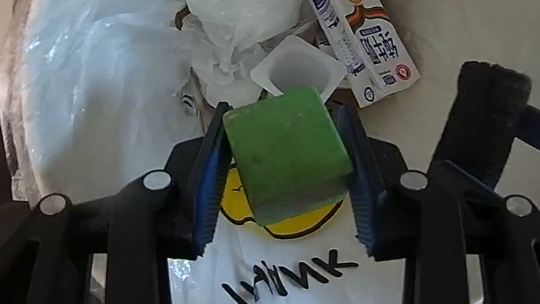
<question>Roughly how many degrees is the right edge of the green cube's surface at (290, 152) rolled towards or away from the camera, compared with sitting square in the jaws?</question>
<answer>0 degrees</answer>
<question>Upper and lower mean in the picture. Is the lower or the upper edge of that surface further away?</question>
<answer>upper</answer>
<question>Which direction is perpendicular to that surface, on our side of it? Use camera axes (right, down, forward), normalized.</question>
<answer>[-0.03, -0.34, -0.94]</answer>
